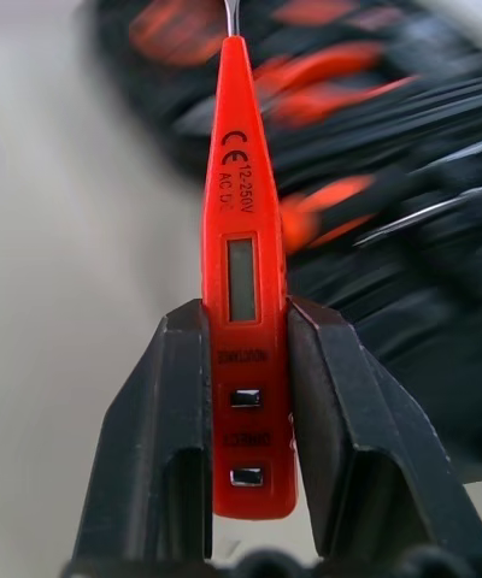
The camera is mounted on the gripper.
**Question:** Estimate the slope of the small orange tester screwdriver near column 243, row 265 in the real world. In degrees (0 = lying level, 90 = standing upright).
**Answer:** 14 degrees.

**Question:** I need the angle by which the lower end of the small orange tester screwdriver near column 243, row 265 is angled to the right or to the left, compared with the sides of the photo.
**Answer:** To the right by 3 degrees.

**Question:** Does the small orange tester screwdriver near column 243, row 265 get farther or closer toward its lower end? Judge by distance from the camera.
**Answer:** Closer.

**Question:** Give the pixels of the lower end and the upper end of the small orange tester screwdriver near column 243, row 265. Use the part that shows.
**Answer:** column 255, row 518 and column 229, row 0

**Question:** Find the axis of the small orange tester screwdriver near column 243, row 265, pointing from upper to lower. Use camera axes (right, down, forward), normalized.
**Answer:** [0.05, 0.96, -0.28]

